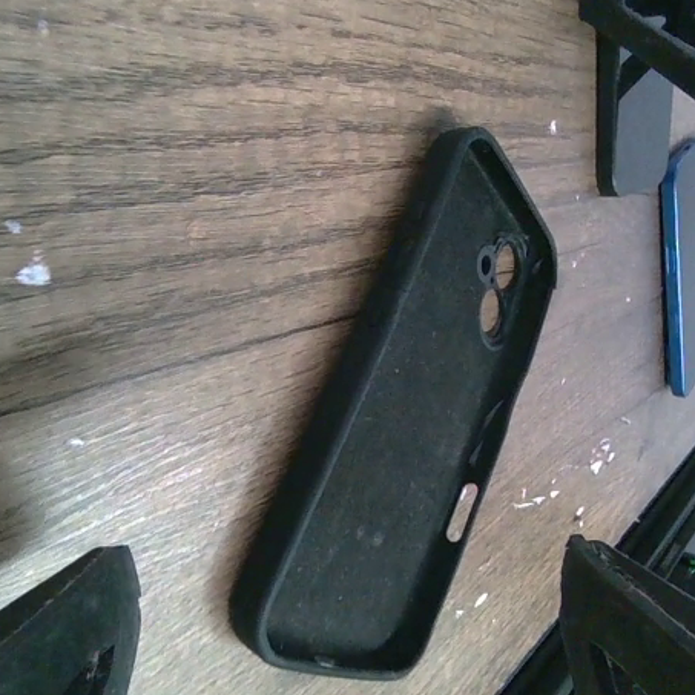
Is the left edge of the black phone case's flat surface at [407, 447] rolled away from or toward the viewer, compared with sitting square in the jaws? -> Toward.
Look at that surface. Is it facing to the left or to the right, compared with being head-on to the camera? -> Right.
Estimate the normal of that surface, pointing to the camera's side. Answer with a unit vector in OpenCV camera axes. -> x=0.72, y=0.12, z=-0.68
